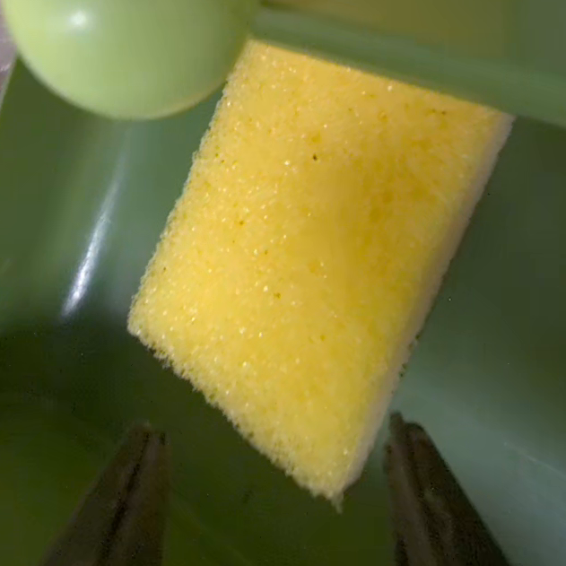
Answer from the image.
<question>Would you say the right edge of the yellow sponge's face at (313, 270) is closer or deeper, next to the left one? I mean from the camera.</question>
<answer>closer</answer>
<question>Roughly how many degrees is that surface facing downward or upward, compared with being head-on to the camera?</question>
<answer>1° upward</answer>
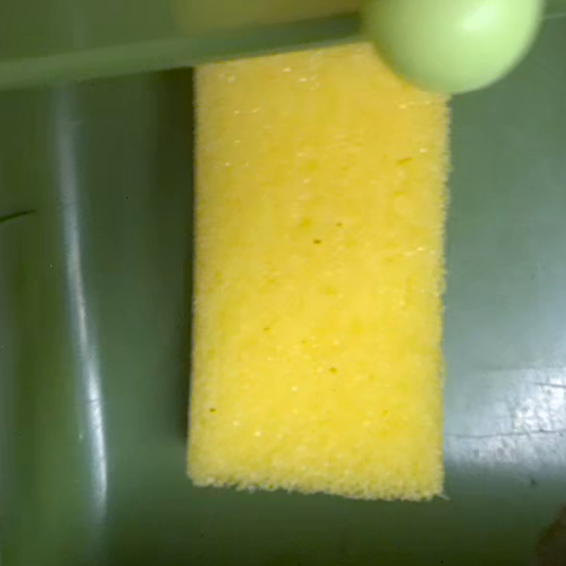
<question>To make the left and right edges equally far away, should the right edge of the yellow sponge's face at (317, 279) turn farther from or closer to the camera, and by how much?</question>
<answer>0°</answer>
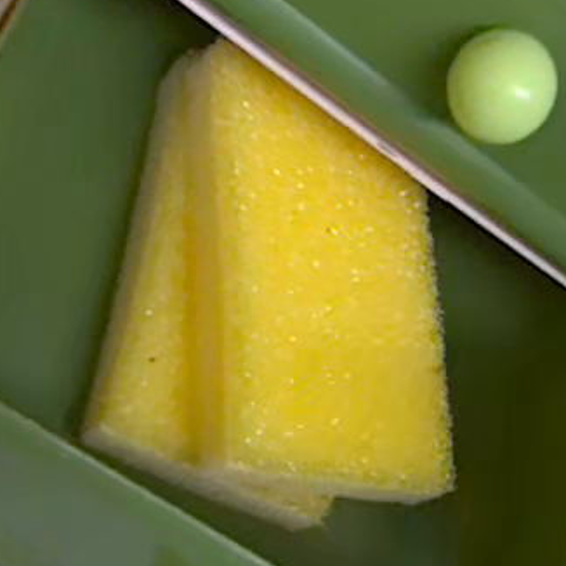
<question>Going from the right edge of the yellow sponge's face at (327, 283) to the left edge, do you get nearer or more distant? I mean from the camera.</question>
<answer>nearer</answer>
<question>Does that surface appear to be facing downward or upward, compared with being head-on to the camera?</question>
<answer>upward</answer>
